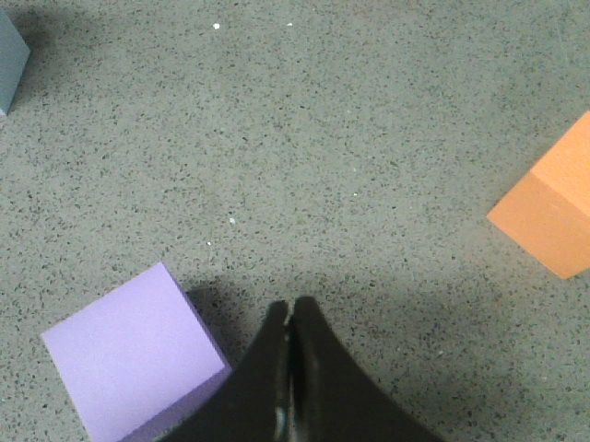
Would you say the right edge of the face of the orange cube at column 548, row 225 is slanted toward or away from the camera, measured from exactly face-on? toward the camera
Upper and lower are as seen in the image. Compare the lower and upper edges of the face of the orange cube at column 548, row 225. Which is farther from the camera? the lower edge
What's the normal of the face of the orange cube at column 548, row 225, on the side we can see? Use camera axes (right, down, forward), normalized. (-0.72, 0.63, -0.29)
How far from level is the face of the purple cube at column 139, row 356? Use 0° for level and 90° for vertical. 1°
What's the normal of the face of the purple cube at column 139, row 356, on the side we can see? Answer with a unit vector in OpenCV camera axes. (0.03, -0.38, -0.93)
